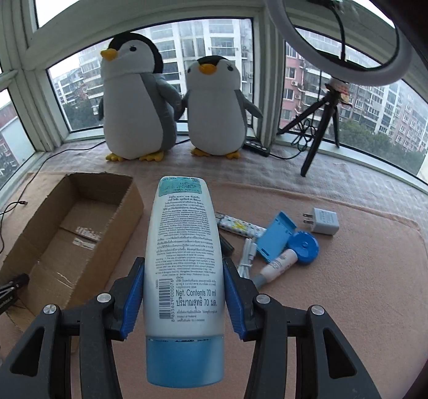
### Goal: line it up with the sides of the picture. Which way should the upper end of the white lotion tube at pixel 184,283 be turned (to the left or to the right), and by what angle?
0 degrees

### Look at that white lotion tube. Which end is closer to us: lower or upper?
the lower end

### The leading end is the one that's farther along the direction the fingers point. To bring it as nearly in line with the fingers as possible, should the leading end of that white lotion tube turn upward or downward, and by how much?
turn it 43 degrees downward

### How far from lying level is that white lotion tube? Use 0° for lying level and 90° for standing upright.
9 degrees

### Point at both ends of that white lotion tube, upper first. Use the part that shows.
184,176 and 184,387

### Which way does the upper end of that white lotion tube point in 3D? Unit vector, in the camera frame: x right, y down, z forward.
x=-0.09, y=-0.81, z=0.58

